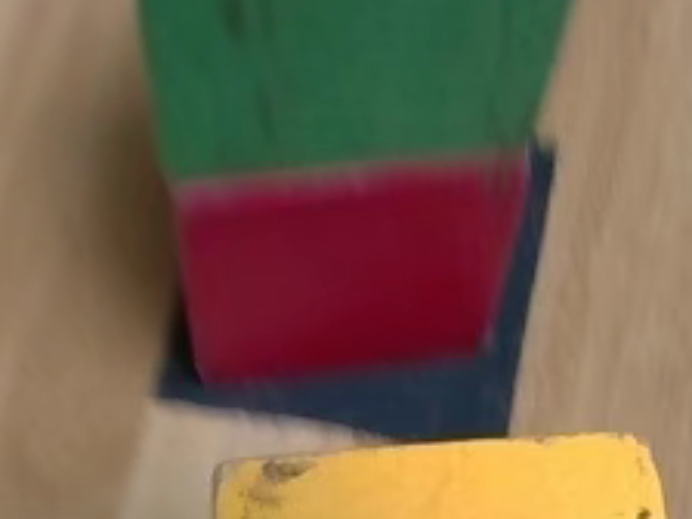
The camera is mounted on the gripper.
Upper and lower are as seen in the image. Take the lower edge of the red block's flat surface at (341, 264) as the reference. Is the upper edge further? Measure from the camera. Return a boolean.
false

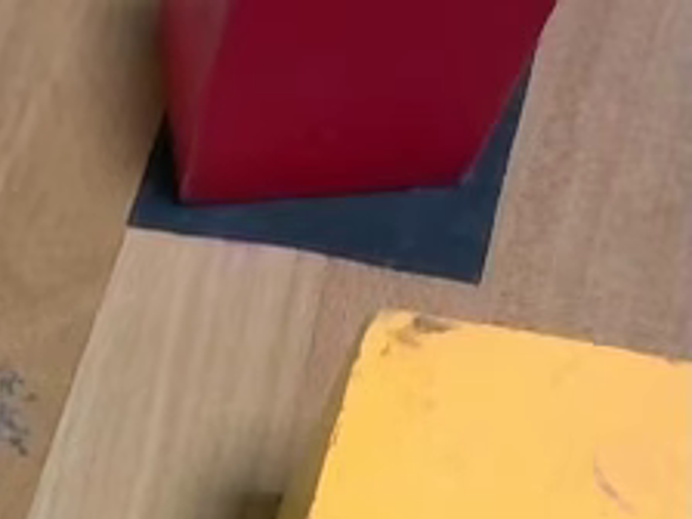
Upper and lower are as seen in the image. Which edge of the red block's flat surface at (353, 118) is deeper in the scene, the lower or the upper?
the lower edge

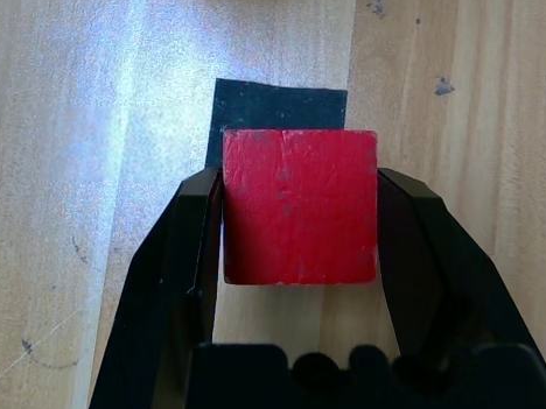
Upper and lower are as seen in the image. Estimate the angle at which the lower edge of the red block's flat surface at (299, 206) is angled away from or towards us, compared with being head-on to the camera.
away from us by 3°

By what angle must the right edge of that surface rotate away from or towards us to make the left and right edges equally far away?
turn it towards us by 5°

